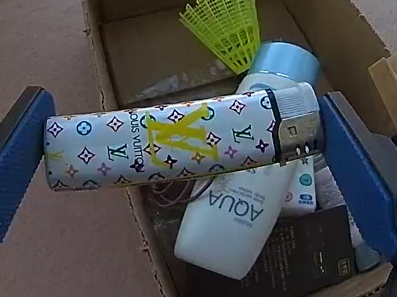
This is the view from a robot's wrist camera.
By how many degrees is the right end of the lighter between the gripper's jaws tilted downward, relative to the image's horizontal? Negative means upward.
-9
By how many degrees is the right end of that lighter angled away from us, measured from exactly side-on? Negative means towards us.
4
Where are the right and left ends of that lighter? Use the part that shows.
column 320, row 114 and column 43, row 159
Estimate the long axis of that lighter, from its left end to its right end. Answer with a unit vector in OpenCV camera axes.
x=0.98, y=-0.18, z=0.09
